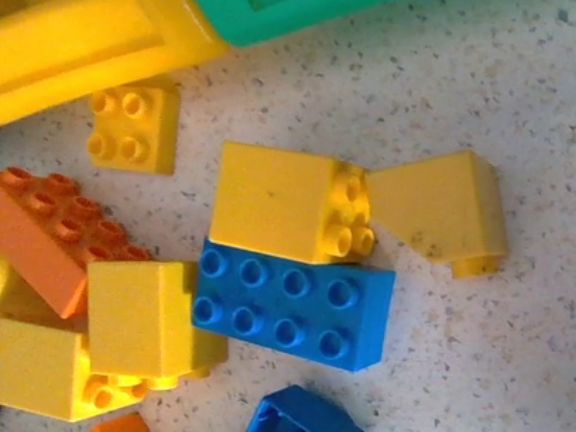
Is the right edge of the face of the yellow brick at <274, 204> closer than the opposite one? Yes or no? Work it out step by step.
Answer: Normal (right, down, forward): x=-0.54, y=-0.05, z=-0.84
Result: Yes.
